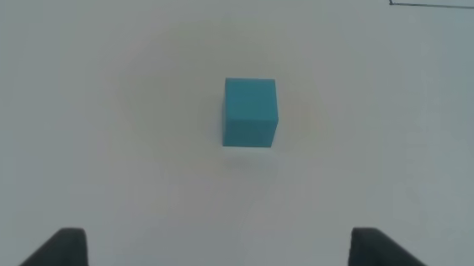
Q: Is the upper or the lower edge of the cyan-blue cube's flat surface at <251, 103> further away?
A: upper
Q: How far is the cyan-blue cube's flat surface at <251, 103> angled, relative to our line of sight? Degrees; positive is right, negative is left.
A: 6
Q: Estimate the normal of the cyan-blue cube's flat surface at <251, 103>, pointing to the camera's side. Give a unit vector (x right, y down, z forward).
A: (0.06, -0.55, -0.83)
